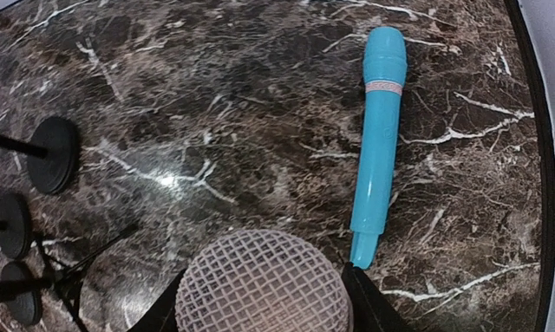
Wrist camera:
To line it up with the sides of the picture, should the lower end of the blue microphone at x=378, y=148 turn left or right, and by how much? turn it 6° right
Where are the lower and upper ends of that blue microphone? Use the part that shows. x=360, y=268 and x=385, y=27
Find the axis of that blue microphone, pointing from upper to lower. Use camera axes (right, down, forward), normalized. x=-0.14, y=0.99, z=-0.01
